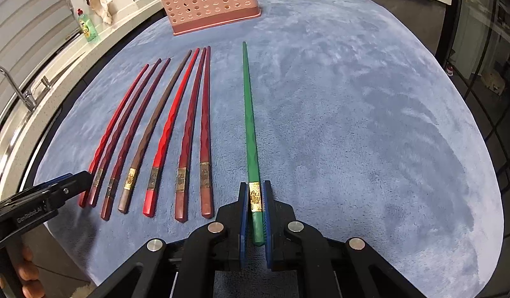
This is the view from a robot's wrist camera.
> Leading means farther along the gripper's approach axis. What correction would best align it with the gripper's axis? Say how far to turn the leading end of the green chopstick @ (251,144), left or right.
Turn it 5 deg right.
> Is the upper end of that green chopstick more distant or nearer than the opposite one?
More distant.
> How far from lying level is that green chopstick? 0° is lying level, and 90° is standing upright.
2 deg.
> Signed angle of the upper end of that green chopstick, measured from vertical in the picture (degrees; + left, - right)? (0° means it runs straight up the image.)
5
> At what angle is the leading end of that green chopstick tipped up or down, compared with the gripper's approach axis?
36 deg up.
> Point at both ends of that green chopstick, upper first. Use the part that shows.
(243,41) and (260,246)
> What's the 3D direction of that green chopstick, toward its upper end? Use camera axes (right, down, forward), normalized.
x=-0.07, y=-0.80, z=0.60
